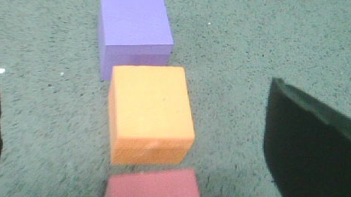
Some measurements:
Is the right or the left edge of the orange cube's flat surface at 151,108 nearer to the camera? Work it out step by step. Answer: Normal (right, down, forward): [0.21, -0.46, -0.86]
Result: The left edge.
